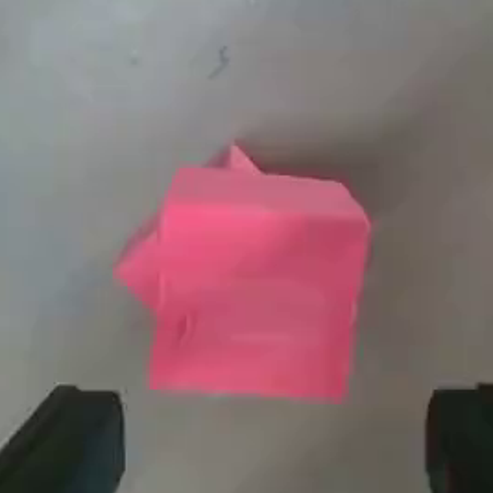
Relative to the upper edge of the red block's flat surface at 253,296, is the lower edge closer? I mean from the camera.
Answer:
no
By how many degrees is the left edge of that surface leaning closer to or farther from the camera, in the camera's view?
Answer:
closer by 2°
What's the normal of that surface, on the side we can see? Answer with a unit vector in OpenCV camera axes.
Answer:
[0.02, 0.23, -0.97]
